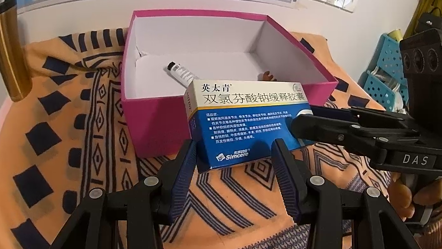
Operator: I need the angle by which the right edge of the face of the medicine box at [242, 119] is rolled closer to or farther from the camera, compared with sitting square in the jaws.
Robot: farther from the camera by 24 degrees
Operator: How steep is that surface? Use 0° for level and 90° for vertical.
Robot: 24 degrees
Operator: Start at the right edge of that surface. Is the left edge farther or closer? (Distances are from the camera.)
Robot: closer
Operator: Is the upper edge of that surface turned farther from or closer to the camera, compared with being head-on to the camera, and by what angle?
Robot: farther from the camera by 23 degrees
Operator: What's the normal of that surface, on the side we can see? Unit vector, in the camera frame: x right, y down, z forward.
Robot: x=0.36, y=-0.32, z=-0.88
